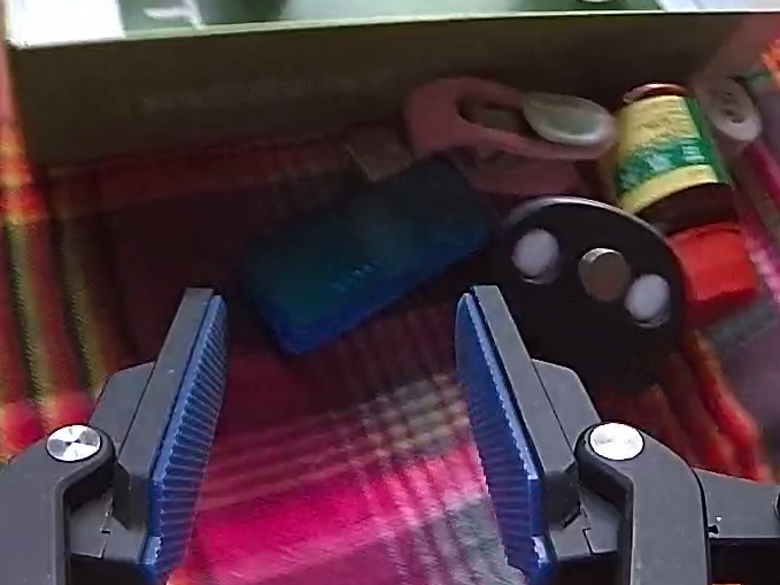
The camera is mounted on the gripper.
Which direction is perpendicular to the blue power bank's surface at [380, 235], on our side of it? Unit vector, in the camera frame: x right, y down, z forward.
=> [0.27, -0.38, -0.88]
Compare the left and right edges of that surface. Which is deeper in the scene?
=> Right.
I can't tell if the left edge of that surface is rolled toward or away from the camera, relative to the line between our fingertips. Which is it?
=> Toward.
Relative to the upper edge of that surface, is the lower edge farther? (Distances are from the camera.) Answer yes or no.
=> No.
